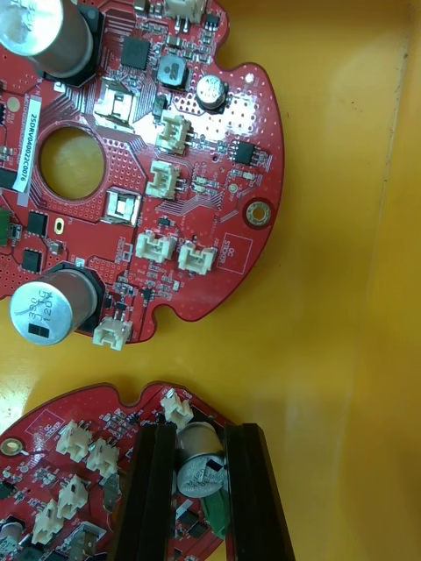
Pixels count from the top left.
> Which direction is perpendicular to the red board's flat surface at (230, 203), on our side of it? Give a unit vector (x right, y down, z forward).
x=-0.09, y=0.24, z=-0.97
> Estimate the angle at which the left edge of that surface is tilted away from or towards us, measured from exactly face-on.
Away from us by 2 deg
